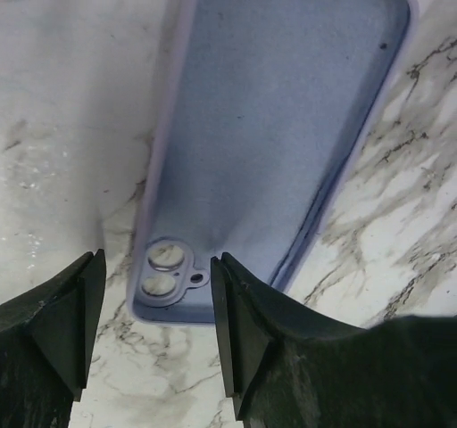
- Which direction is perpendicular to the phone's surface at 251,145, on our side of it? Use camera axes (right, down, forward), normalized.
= (0.24, 0.51, -0.83)
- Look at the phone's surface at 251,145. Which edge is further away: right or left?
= Right
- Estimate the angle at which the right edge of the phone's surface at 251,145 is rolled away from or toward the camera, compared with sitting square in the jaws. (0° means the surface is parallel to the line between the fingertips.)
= 6° away
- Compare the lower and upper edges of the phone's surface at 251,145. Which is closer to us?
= Upper
